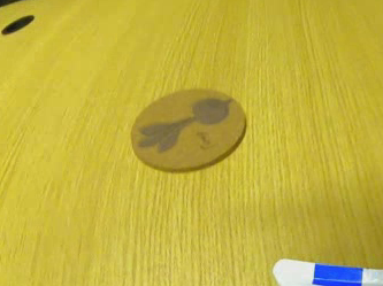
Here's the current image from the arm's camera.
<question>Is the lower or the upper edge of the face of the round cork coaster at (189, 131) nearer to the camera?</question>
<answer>The lower edge.</answer>
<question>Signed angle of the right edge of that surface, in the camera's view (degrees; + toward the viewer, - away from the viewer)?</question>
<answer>14</answer>
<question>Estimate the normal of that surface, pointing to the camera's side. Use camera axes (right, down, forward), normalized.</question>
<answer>x=-0.18, y=-0.64, z=-0.75</answer>
